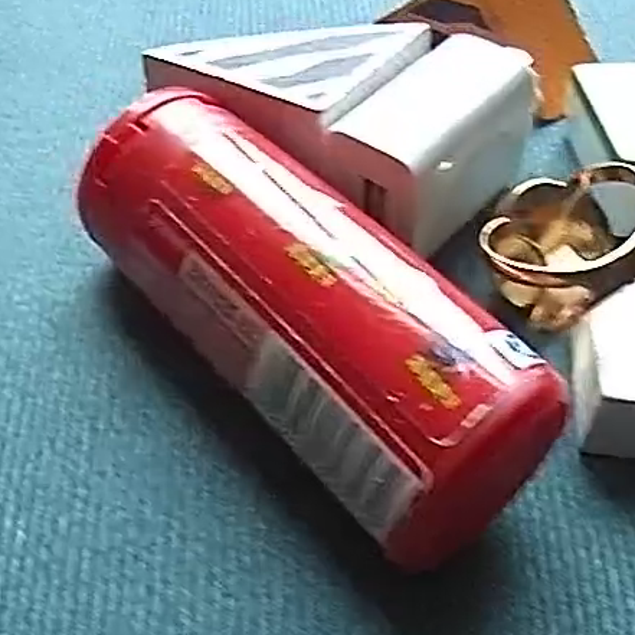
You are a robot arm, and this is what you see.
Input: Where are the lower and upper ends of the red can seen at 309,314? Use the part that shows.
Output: 501,511 and 112,121
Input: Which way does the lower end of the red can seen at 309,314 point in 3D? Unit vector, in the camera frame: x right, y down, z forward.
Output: [0.62, 0.62, -0.49]
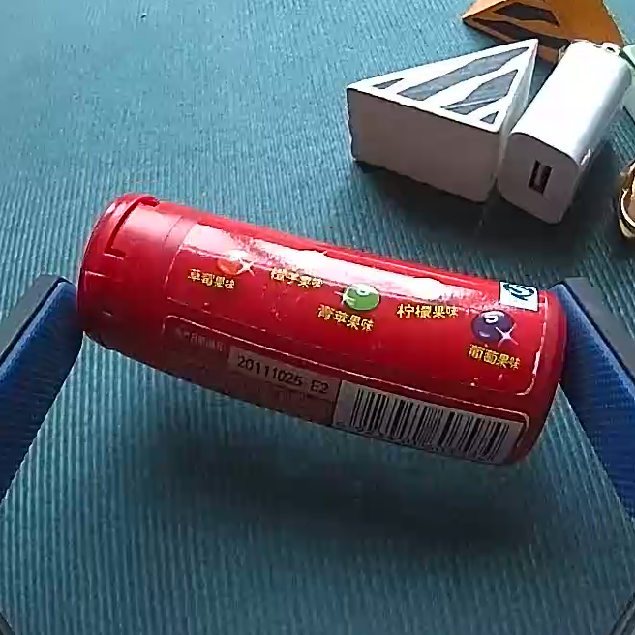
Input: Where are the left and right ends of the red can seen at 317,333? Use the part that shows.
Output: 82,261 and 558,381
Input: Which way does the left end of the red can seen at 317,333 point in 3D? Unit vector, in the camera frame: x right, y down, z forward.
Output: [-0.96, -0.25, 0.14]
